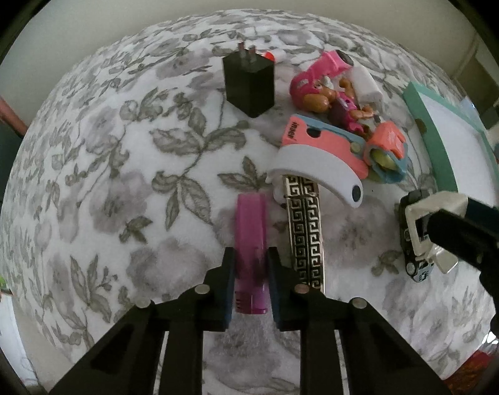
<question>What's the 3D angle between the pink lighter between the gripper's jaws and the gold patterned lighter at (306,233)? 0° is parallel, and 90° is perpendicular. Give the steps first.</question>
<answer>Ends: upper (249,193); lower (251,314)
Axis, lower to upper (right, down, forward): (-0.02, -0.94, 0.33)
Other ends: upper (299,173); lower (309,293)
Other axis, lower to upper: (-0.09, -0.98, 0.15)
Result: 12°.</answer>
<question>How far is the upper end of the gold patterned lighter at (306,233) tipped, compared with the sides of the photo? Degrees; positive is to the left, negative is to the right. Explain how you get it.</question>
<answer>Ends: upper (299,173); lower (309,293)
Result: 5</answer>
